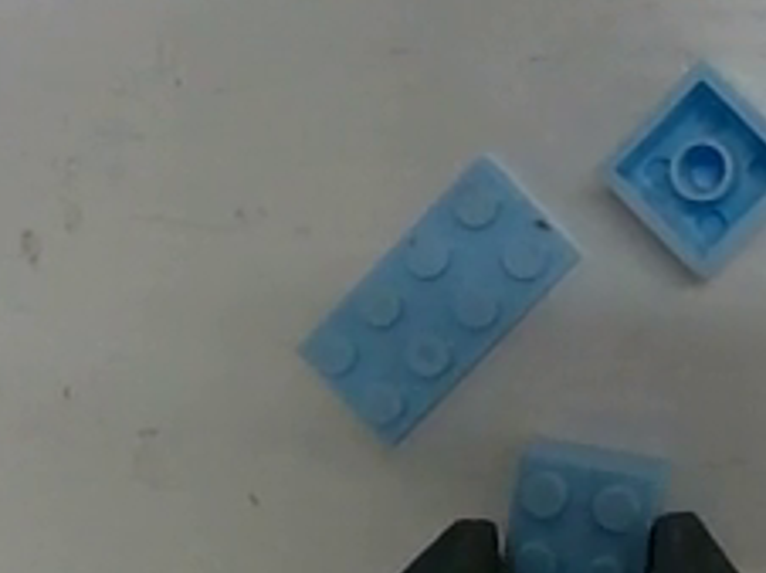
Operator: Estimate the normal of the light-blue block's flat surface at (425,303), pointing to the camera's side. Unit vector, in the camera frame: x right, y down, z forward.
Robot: (-0.36, 0.07, -0.93)
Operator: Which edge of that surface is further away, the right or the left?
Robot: left
